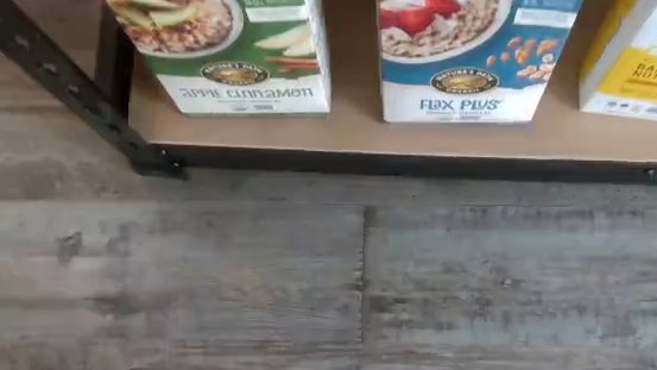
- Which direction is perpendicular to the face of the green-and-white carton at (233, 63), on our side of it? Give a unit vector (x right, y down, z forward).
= x=-0.01, y=0.95, z=-0.30
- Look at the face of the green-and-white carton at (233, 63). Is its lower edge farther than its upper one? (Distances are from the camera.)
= yes
